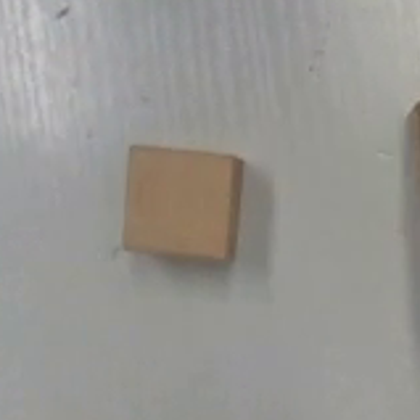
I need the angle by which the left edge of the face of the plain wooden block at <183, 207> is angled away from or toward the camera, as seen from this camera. 7 deg away from the camera.
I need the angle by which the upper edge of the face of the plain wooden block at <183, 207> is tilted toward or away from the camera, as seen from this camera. 1 deg toward the camera.
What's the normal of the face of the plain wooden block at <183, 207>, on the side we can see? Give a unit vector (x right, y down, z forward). (-0.10, 0.03, -0.99)
